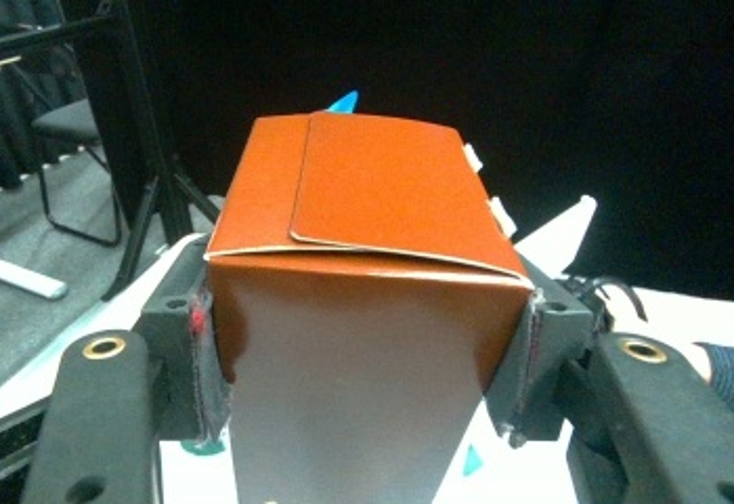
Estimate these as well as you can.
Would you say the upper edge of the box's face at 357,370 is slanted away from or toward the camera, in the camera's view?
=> toward
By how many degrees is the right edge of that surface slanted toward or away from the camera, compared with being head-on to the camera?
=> 3 degrees away
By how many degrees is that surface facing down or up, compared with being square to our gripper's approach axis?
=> 14 degrees down
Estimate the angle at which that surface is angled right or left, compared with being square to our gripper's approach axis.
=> 3 degrees left
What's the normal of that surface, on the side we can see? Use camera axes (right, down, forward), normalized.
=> (0.07, 0.53, -0.84)
